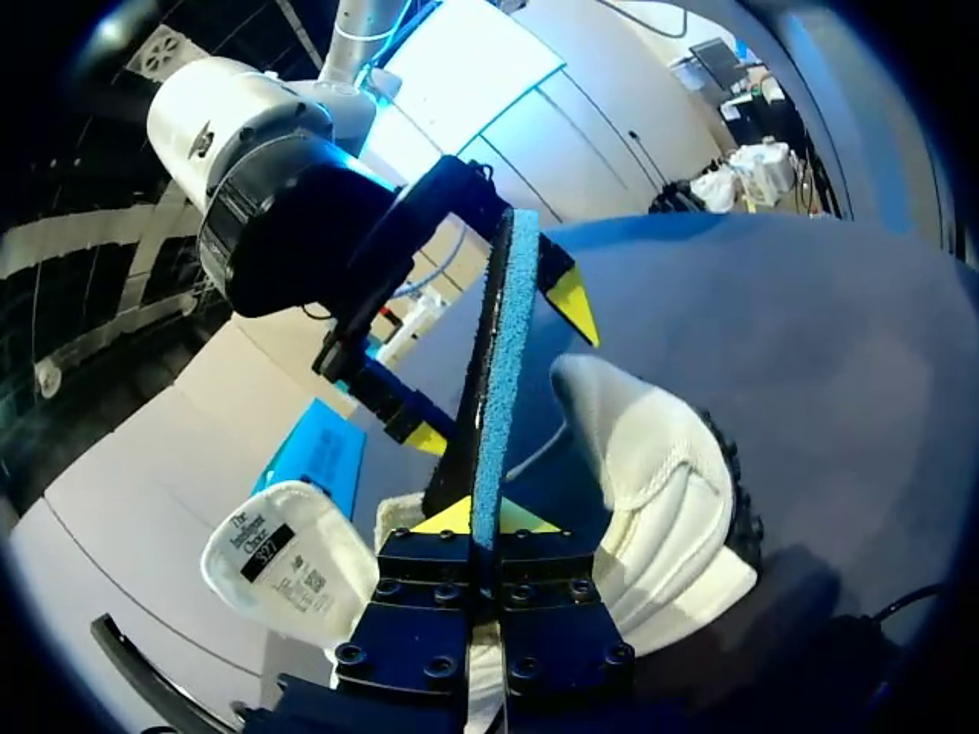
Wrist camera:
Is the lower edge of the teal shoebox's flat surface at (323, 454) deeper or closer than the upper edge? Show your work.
Normal (right, down, forward): x=0.70, y=-0.71, z=-0.07
Result: Closer.
